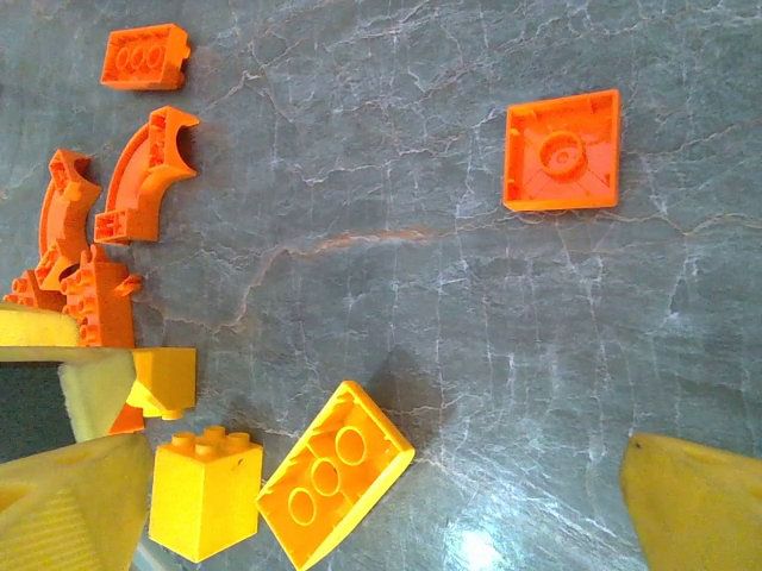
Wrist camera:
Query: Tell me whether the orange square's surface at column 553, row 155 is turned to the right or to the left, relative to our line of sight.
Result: left
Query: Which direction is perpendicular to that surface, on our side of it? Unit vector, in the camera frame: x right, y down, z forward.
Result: x=-0.50, y=-0.03, z=-0.87
